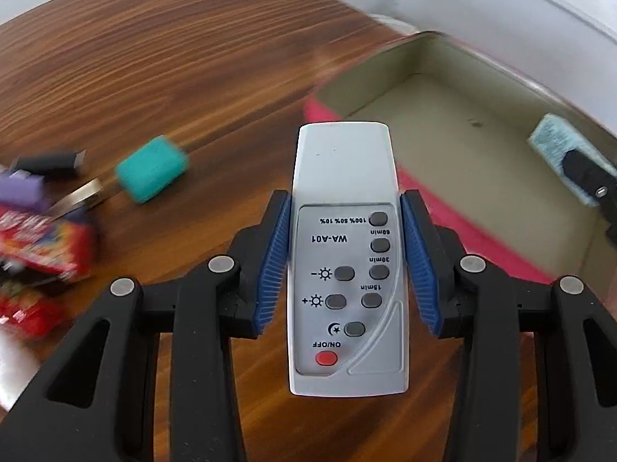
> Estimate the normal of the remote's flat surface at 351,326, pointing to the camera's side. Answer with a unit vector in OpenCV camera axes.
(-0.09, -0.22, -0.97)
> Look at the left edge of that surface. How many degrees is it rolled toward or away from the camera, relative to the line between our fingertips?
1° away.
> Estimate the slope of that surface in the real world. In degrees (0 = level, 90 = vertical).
15°.
